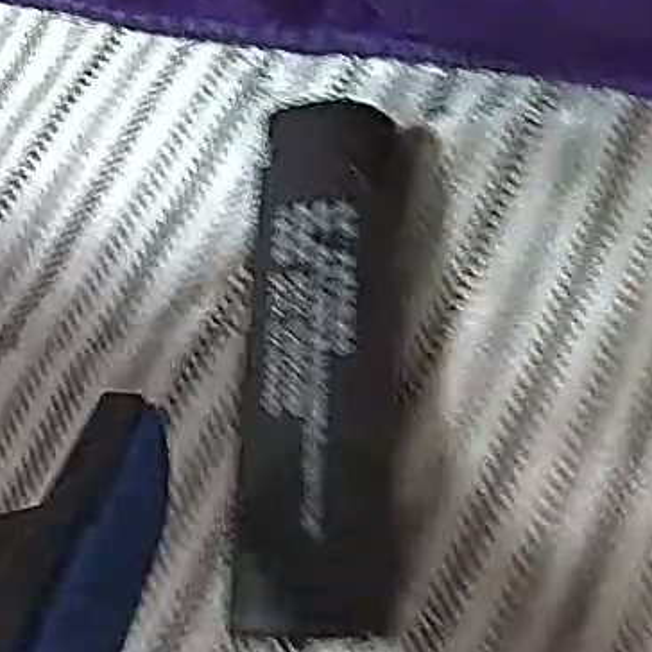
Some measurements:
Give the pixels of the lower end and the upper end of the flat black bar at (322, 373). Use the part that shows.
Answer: (312, 644) and (335, 100)
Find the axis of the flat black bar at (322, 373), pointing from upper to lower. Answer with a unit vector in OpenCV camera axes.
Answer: x=-0.04, y=0.92, z=-0.39
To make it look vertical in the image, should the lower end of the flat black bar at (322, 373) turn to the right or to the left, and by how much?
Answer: turn it 2 degrees right
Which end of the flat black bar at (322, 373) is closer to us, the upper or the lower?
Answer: lower
